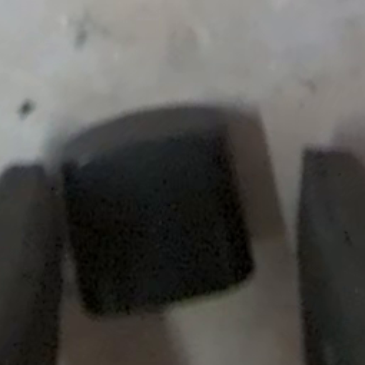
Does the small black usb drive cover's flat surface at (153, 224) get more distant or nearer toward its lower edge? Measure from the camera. more distant
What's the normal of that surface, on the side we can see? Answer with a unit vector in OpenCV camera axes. x=-0.02, y=0.37, z=-0.93
